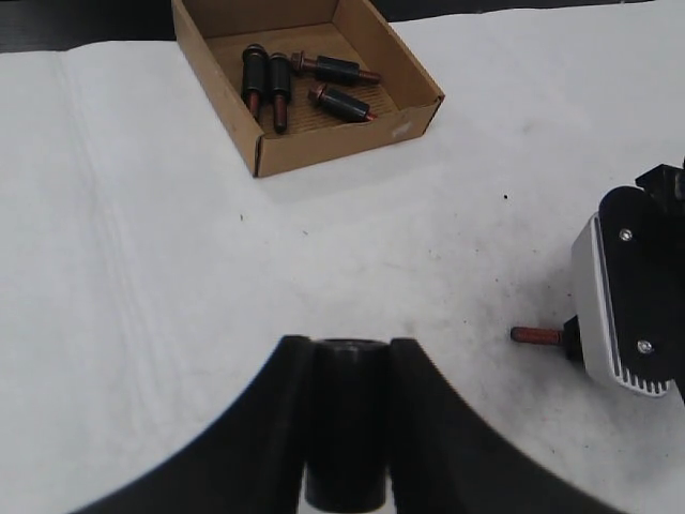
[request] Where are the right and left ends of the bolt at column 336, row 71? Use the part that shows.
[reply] column 380, row 79 and column 290, row 62
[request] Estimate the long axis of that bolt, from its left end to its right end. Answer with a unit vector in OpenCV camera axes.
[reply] x=0.98, y=0.12, z=0.19
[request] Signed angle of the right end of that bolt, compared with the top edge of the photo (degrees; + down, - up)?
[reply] 11
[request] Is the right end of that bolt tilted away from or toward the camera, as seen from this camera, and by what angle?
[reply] Away by 7 degrees
